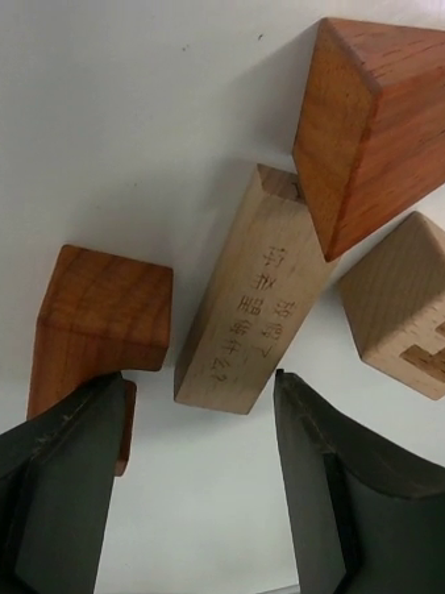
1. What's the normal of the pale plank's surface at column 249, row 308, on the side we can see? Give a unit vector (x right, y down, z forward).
[0.02, 0.64, -0.77]
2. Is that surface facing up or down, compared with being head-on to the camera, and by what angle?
down by 41 deg
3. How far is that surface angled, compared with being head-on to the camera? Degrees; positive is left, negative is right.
-5
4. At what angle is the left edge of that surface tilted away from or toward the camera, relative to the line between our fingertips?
toward the camera by 1 deg
